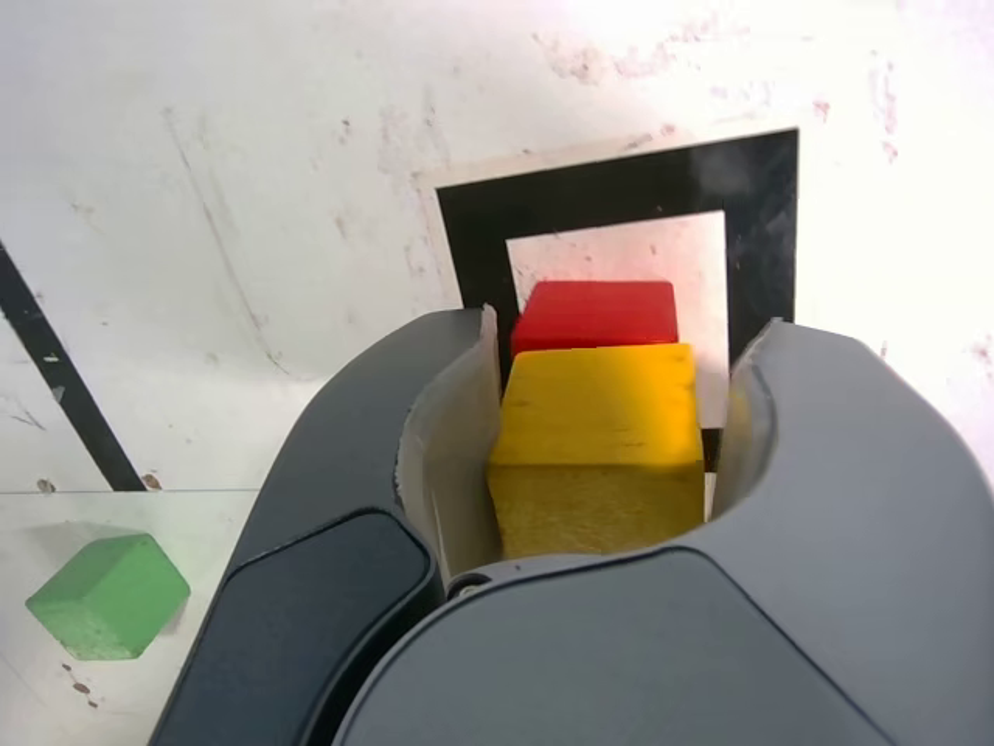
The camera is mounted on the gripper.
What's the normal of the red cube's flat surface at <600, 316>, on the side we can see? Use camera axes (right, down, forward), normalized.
(-0.08, -0.88, -0.47)
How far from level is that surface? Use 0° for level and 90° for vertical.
90 degrees.
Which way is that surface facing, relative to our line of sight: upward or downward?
Up.
